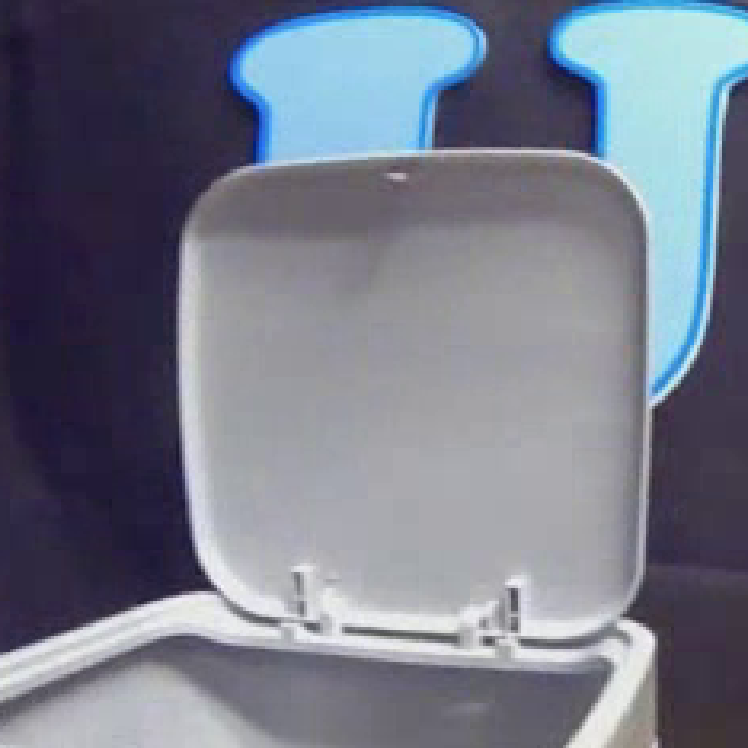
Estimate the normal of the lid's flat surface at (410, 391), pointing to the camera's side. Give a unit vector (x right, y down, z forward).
(-0.36, 0.12, -0.92)
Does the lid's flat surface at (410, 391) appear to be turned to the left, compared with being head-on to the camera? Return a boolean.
true
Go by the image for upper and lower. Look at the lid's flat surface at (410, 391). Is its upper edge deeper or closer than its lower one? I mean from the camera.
closer
